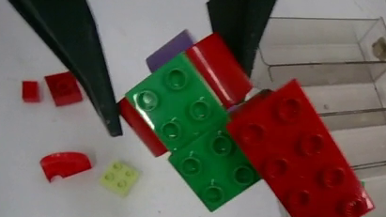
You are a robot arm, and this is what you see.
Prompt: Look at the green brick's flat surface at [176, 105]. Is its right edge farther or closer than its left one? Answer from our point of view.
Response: Closer

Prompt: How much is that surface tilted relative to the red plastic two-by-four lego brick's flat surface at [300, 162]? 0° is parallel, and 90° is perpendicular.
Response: 3 degrees

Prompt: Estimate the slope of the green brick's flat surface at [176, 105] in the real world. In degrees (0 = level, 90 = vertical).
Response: 32 degrees

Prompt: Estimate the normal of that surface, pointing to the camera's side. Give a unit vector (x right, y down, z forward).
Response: (-0.11, 0.01, -0.99)

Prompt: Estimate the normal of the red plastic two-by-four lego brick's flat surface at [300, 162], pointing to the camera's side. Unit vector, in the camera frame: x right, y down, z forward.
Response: (-0.14, 0.04, -0.99)

